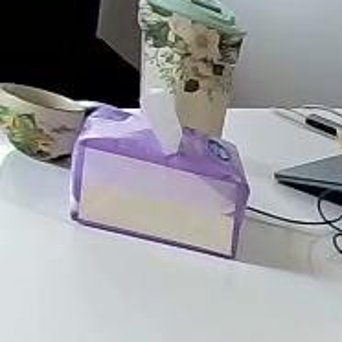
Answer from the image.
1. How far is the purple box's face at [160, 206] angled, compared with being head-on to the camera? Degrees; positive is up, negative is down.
-11
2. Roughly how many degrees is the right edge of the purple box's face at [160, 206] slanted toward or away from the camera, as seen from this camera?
Toward by 6 degrees
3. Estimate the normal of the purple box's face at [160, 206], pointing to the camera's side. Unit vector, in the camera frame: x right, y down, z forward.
[-0.08, 0.14, -0.99]
